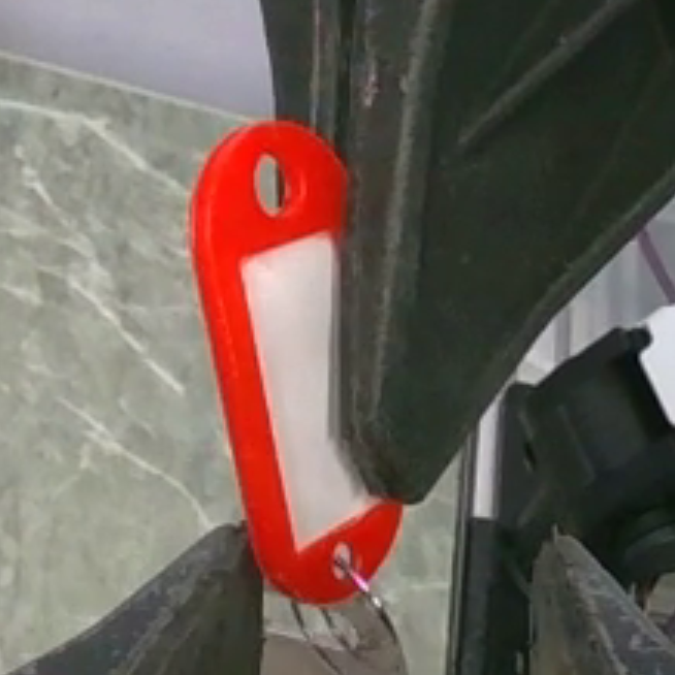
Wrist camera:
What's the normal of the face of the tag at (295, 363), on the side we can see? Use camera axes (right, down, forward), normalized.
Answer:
[0.75, -0.01, -0.66]
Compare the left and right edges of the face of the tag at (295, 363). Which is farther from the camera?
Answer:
Right.
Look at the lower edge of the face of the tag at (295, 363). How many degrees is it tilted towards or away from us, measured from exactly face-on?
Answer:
0 deg.
